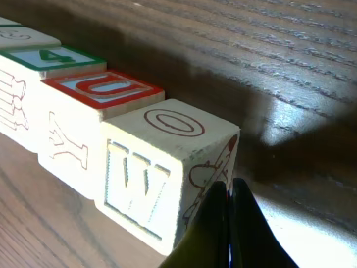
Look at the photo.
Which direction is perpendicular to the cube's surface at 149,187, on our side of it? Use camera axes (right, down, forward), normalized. x=-0.59, y=0.24, z=-0.77
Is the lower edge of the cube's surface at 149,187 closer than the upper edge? No
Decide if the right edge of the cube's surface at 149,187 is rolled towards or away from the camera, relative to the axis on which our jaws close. Towards
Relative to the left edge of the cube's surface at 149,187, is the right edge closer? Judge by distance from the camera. Yes
